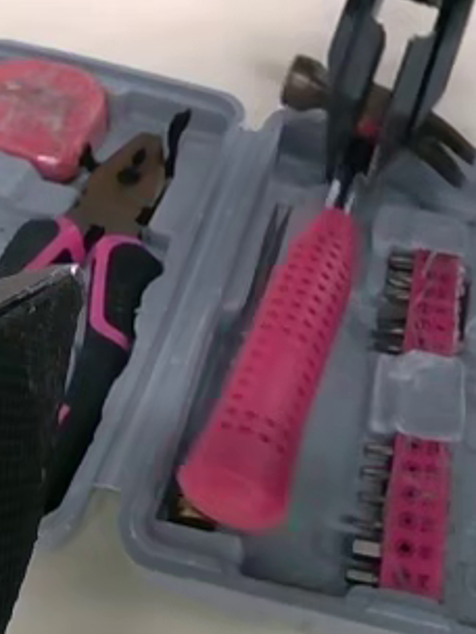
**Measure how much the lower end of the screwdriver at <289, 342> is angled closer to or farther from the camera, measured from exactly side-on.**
closer to the camera by 44 deg

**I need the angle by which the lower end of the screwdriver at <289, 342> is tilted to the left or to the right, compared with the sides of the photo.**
to the left by 22 deg

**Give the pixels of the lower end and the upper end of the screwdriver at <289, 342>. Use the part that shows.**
<217, 523> and <357, 169>

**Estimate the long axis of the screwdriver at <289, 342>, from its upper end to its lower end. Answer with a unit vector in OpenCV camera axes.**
[-0.32, 0.67, -0.67]

